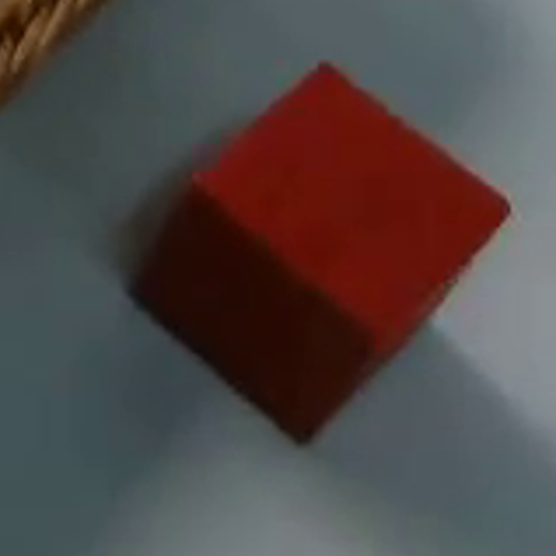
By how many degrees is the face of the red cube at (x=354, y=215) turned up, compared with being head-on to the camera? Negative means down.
33

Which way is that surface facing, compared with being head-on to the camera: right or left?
Right.

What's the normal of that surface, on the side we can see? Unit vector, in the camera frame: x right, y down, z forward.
x=0.33, y=-0.49, z=-0.81

